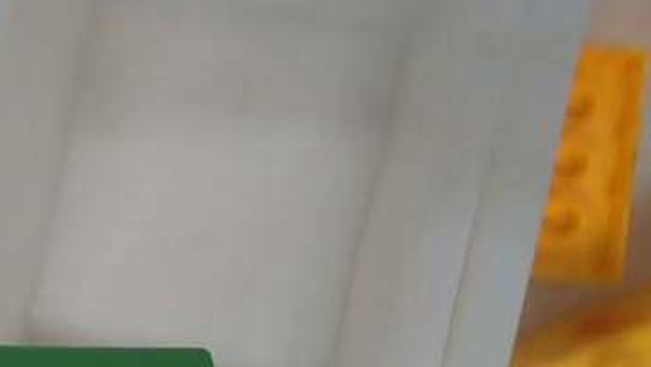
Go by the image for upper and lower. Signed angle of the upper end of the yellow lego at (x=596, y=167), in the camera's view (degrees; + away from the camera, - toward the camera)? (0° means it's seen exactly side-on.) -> -1
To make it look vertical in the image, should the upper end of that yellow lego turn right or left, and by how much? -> Turn it left by 8 degrees
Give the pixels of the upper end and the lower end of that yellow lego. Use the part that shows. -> (x=614, y=43) and (x=580, y=285)
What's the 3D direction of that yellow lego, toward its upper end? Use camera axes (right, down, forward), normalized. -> (0.07, -1.00, -0.05)
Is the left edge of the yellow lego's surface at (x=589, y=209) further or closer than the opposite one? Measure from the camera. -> Closer
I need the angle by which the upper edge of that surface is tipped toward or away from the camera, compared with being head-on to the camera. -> Toward by 8 degrees
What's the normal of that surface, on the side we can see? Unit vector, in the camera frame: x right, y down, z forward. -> (0.19, 0.09, -0.98)
